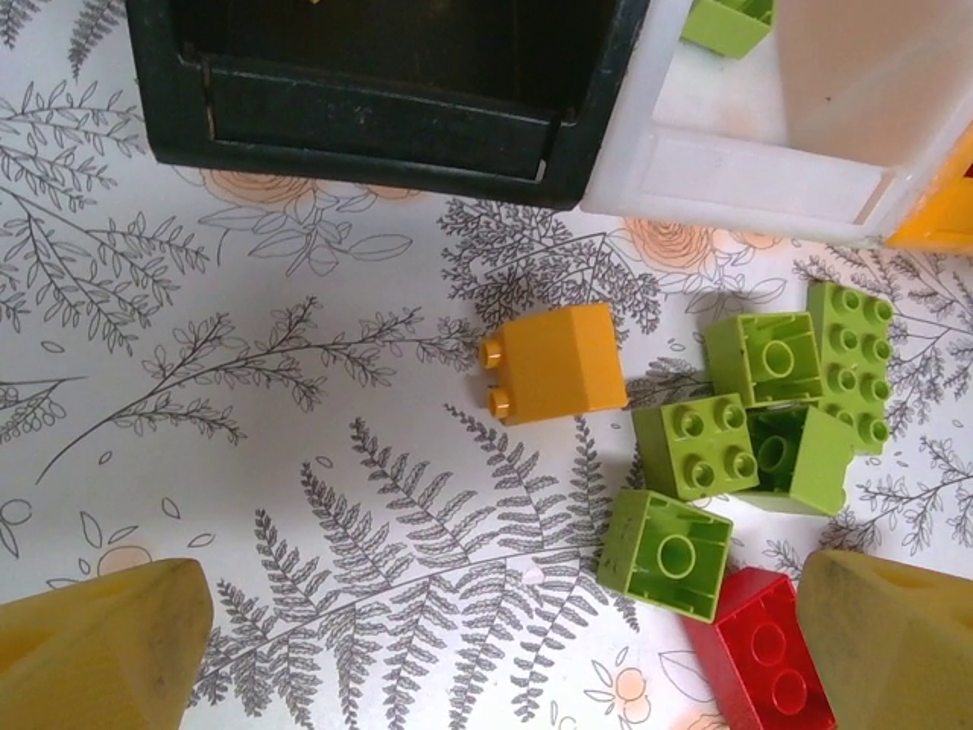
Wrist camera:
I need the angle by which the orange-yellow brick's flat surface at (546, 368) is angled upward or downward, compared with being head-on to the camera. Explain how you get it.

Normal (right, down, forward): (-0.49, -0.02, -0.87)
Result: Upward by 1 degree

